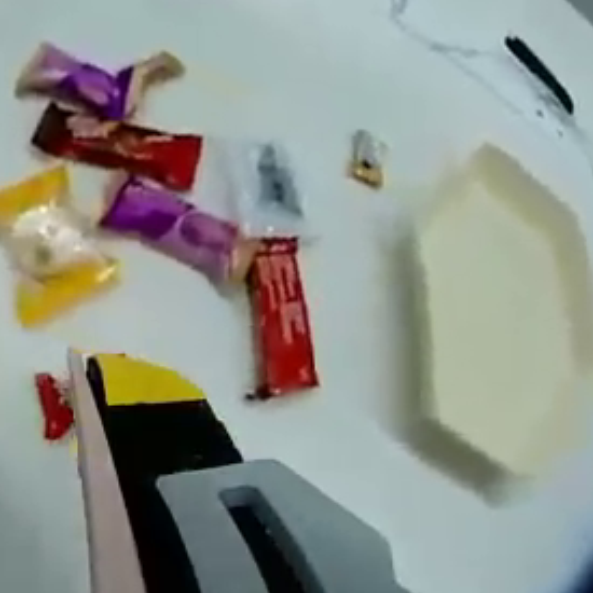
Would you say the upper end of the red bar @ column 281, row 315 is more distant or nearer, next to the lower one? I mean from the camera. More distant
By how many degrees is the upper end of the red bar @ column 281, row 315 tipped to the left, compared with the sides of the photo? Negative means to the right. 7
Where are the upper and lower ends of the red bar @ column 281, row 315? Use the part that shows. column 268, row 237 and column 288, row 394
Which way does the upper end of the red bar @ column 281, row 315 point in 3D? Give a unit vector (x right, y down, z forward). x=-0.20, y=-0.94, z=0.28
